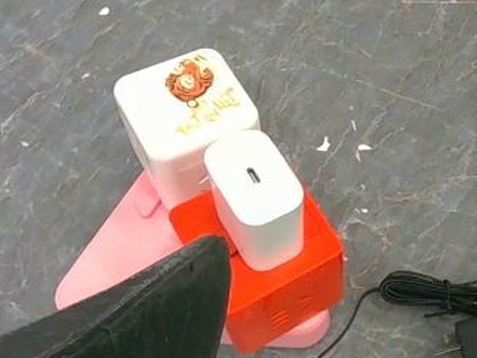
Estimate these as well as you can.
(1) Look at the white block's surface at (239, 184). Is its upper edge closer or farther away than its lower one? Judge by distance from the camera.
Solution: Farther away.
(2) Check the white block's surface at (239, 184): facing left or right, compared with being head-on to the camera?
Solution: Left.
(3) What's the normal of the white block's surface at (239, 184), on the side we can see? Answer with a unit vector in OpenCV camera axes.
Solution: [-0.13, -0.53, -0.84]
